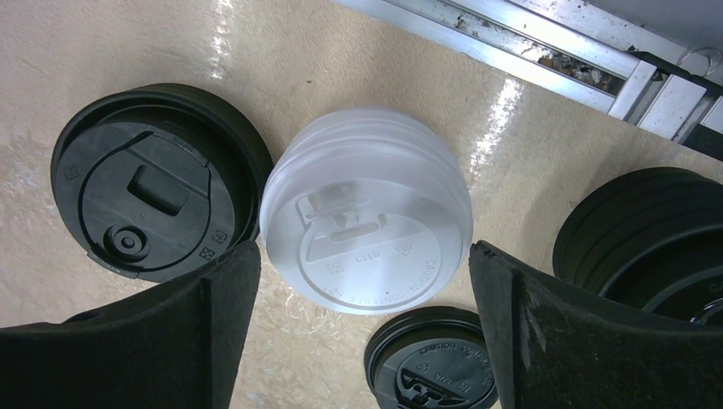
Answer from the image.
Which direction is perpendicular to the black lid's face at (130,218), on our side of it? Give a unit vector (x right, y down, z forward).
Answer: [0.04, 0.38, -0.92]
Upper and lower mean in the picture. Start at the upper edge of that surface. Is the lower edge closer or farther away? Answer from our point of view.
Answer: Farther away.
